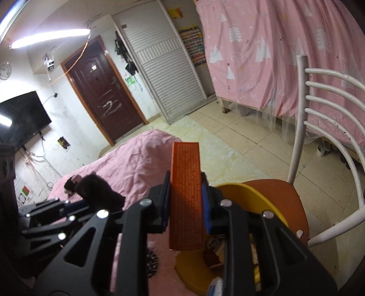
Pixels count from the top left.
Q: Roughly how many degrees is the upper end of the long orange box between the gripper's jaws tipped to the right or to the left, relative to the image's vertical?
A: 1° to the left.
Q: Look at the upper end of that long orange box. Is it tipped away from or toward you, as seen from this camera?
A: Away from me.
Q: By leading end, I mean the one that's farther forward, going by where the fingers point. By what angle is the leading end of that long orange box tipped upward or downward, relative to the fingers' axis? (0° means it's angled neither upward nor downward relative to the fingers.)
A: 40° upward.
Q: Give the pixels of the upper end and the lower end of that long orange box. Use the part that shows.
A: [185, 141] and [186, 250]
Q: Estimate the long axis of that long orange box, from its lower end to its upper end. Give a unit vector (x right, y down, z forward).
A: (0.00, -0.84, 0.55)
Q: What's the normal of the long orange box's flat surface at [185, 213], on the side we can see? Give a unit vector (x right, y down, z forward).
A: (0.02, -0.53, -0.85)
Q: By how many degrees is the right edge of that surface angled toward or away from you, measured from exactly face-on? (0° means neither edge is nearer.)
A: 2° away from me.
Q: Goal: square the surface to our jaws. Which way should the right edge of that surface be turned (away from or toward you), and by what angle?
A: Turn it 2° toward me.
